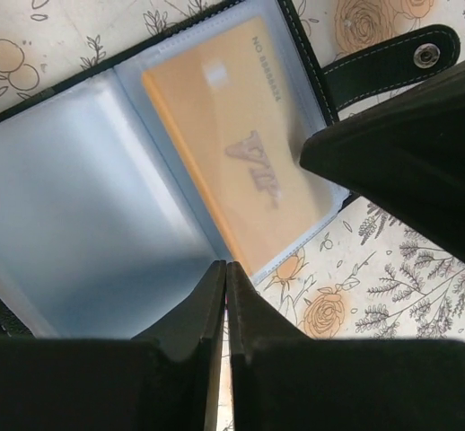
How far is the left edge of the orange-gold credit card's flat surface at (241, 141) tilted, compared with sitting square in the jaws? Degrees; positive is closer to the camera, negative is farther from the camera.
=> 28
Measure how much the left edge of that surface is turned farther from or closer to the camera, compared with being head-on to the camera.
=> 29° closer to the camera
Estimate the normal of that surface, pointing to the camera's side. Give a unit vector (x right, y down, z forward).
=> (0.47, 0.11, -0.88)
